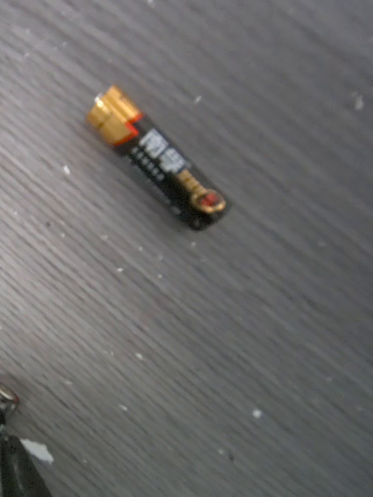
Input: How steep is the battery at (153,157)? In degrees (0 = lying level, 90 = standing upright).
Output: 0 degrees
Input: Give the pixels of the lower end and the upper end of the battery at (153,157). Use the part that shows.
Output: (214,223) and (97,96)
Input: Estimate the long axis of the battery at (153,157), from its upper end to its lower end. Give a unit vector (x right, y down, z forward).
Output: (0.59, 0.74, 0.32)
